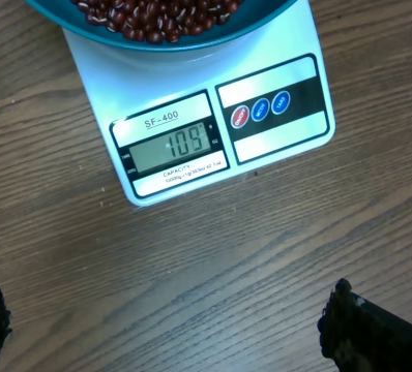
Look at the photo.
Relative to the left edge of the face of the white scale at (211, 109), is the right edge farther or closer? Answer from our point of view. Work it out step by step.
Normal (right, down, forward): [0.16, 0.24, -0.96]
Result: farther
